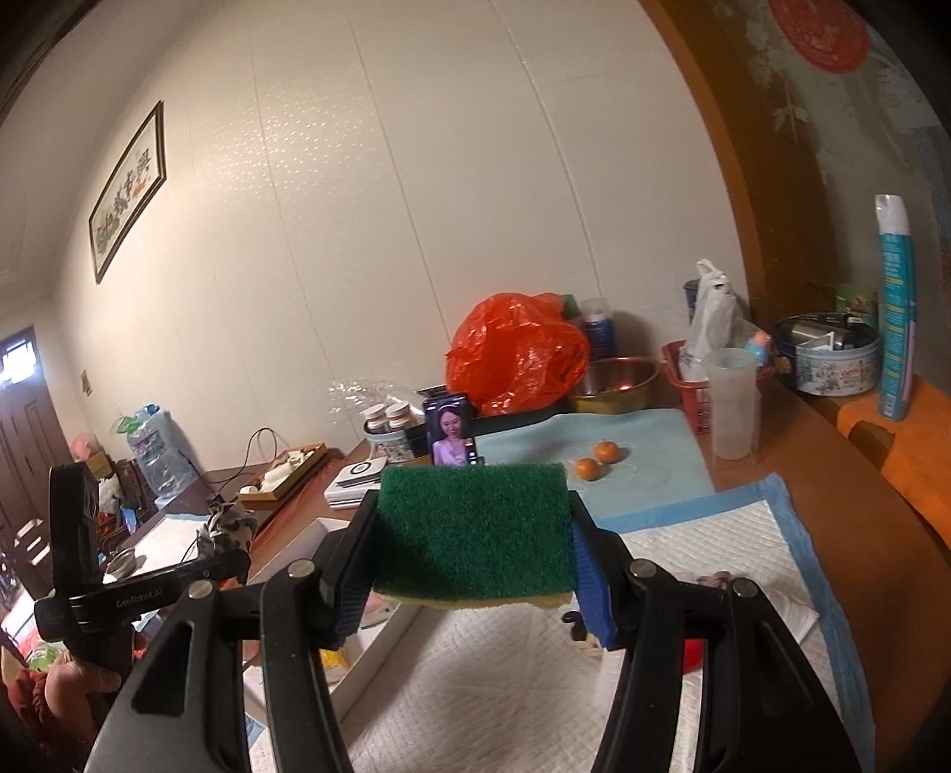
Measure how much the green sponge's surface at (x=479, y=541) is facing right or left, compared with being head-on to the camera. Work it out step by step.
Normal (right, down, forward): x=-0.02, y=-0.50, z=-0.86
Result: 0 degrees
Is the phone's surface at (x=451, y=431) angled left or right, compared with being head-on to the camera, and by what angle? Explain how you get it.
Normal (right, down, forward): x=-0.32, y=-0.10, z=-0.94
Result: 23 degrees left
